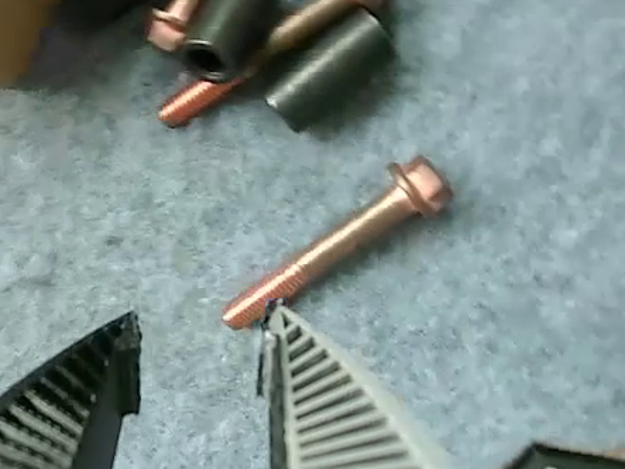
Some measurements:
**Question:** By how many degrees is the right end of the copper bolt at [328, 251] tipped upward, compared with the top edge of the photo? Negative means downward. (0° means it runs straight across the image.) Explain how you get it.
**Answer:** Ends: right [441, 176]; left [224, 321]
Result: 34

